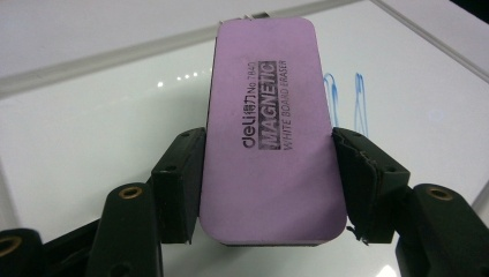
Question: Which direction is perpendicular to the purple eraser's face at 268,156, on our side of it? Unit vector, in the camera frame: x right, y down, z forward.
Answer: x=0.01, y=-0.41, z=-0.91

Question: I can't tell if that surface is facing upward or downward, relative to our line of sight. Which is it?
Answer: Up.

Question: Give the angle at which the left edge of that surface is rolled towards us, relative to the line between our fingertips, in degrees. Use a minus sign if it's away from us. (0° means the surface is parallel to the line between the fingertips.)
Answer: 1

